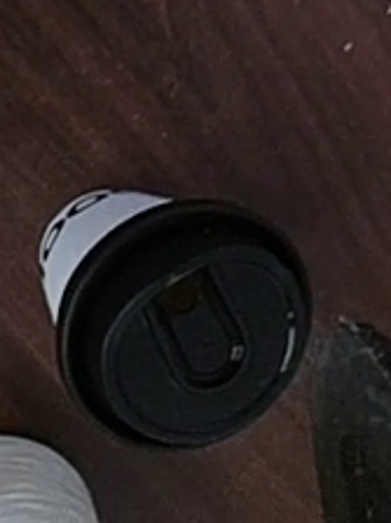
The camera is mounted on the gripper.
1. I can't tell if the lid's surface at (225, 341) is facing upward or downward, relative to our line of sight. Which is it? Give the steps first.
Normal (right, down, forward): x=0.34, y=0.23, z=-0.91
Result: down
